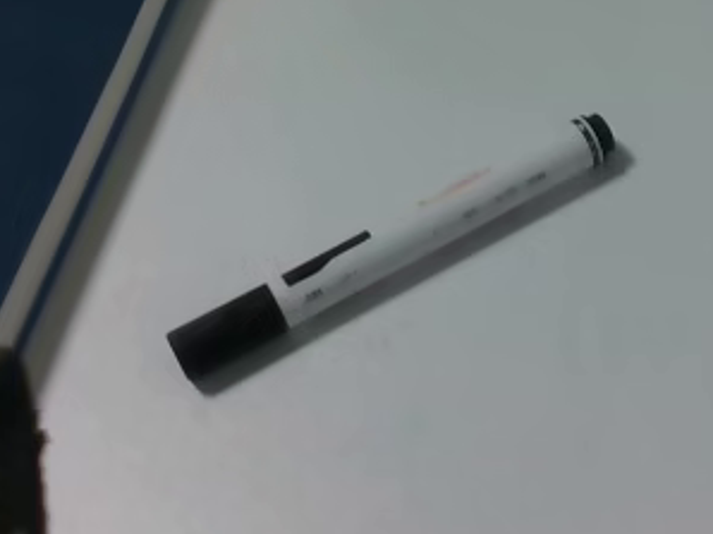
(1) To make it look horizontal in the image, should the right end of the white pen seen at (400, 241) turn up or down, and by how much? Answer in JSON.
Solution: {"turn": "down", "degrees": 28}
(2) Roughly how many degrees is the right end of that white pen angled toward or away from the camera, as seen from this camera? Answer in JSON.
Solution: {"direction": "away", "degrees": 7}
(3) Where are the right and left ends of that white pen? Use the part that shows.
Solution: (610, 131) and (177, 358)
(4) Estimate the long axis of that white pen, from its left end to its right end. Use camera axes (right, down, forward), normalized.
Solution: (0.89, -0.46, 0.08)
